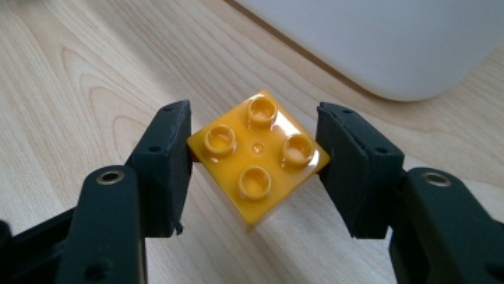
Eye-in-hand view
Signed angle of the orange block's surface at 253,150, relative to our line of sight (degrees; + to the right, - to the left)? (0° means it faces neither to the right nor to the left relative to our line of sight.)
4
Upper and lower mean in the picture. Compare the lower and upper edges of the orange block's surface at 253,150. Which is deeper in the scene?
upper
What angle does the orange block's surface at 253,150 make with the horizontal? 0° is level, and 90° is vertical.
4°
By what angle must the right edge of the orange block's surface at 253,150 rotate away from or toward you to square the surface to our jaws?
turn it away from me by 1°
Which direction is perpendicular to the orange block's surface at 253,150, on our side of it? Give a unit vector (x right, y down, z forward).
[0.06, -0.41, -0.91]
